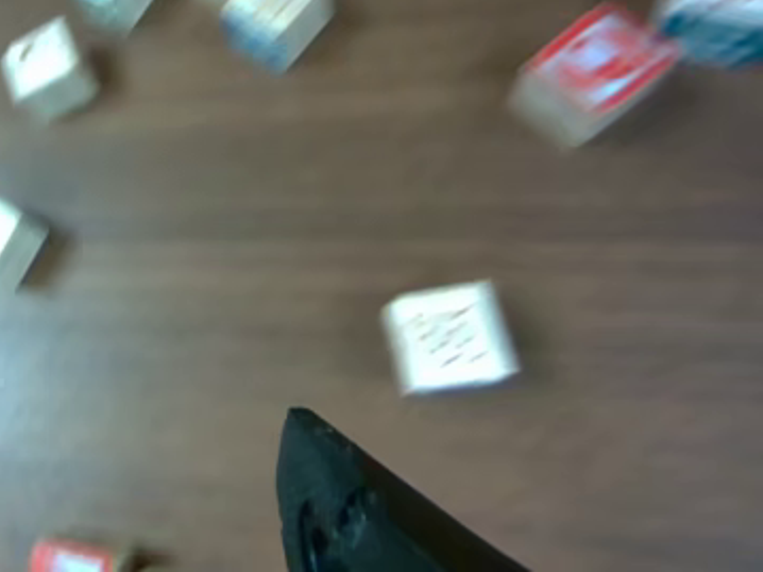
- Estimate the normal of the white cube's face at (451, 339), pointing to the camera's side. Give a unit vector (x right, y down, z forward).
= [-0.01, -0.19, -0.98]
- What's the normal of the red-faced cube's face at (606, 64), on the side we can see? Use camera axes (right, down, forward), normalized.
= [0.05, -0.15, -0.99]
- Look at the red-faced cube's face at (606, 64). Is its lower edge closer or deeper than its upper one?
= closer
